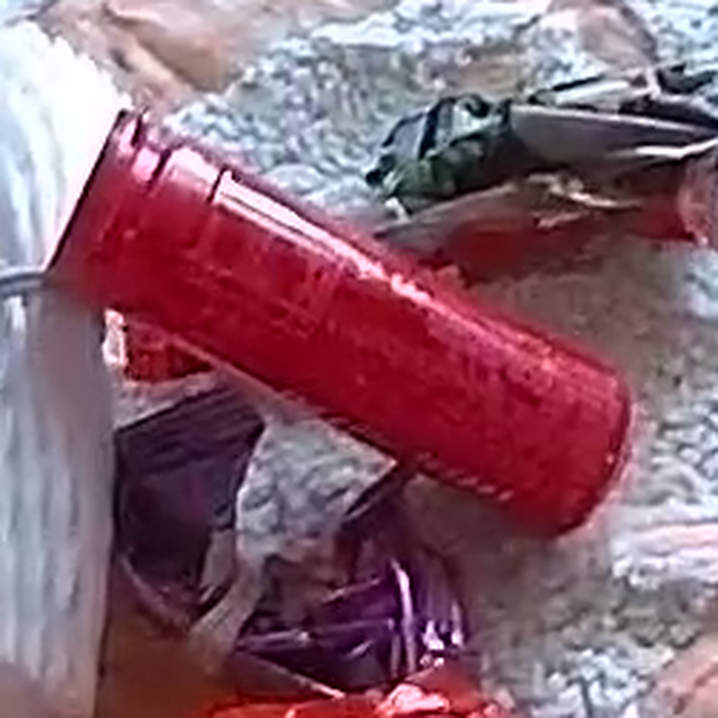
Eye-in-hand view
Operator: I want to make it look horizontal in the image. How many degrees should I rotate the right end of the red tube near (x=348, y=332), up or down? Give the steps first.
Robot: Ends: right (x=613, y=481); left (x=85, y=181)
Result: turn it 30 deg up
